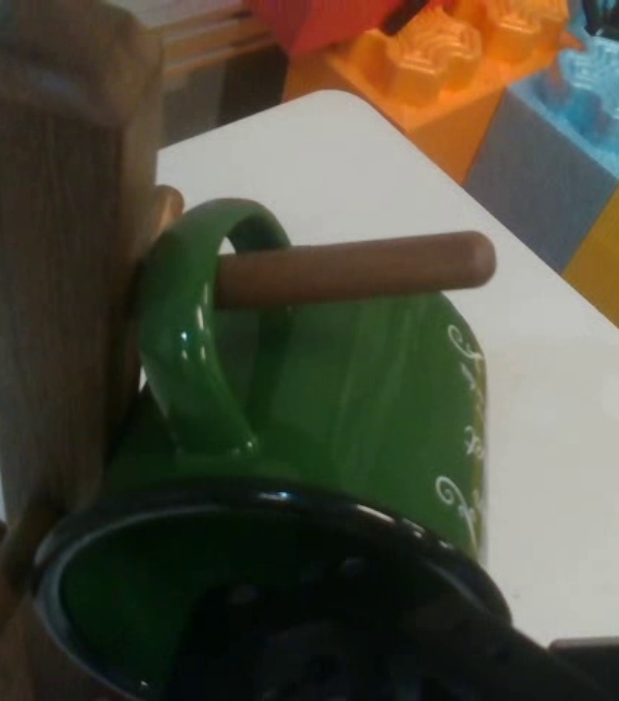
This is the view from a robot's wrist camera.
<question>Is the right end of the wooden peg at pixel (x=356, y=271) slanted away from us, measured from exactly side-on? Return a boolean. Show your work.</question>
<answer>Ends: right (x=495, y=259); left (x=213, y=283)
Axis, left to right (right, down, forward): x=0.89, y=-0.05, z=-0.45
Result: false</answer>
